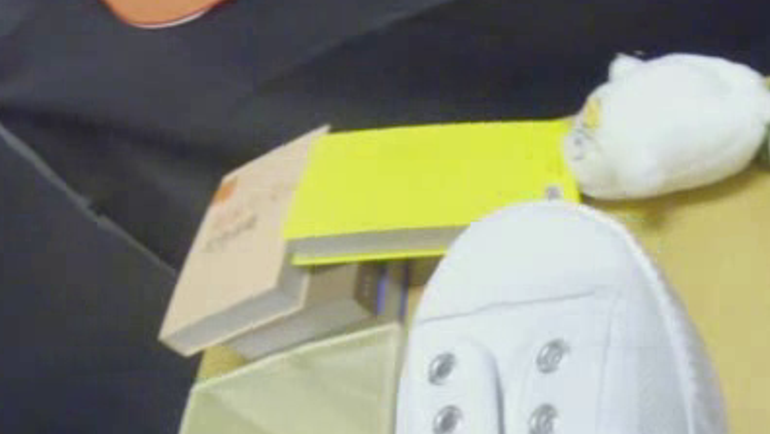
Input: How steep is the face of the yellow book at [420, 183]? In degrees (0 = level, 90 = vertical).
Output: 24 deg
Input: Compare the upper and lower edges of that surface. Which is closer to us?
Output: lower
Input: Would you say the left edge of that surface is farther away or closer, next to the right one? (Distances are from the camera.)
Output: farther away
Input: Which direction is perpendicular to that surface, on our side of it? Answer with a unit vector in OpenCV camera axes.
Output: [-0.15, -0.72, -0.68]
